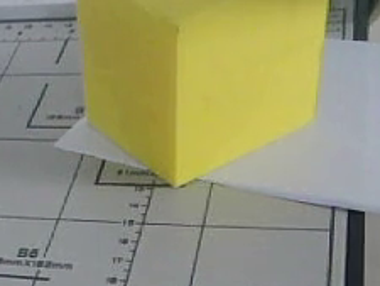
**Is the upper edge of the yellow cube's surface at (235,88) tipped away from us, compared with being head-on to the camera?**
Nope.

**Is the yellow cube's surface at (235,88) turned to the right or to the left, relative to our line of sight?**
To the right.

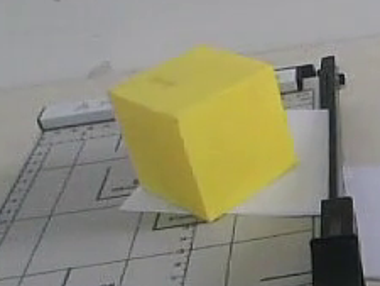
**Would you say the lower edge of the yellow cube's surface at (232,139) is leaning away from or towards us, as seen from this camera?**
Away from us.

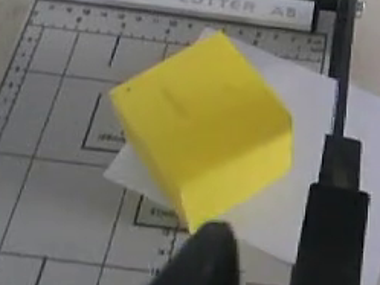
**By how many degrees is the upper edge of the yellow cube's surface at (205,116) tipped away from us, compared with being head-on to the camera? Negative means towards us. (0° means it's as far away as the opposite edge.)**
28

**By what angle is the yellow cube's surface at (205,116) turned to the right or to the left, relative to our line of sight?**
To the left by 7°.

